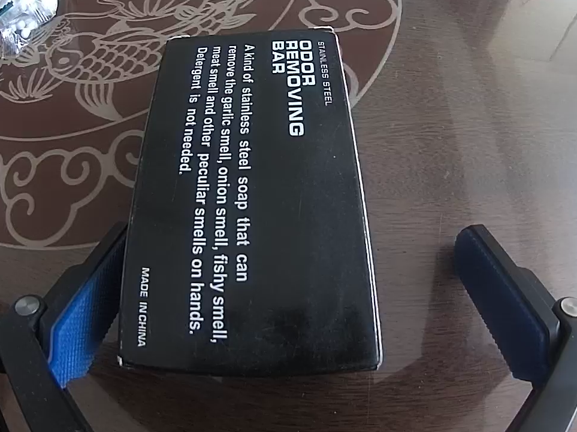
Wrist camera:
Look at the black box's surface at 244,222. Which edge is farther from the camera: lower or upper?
upper
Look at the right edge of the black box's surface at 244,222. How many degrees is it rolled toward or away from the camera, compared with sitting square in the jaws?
0 deg
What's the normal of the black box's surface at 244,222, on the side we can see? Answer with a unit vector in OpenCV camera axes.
[-0.02, -0.35, -0.94]
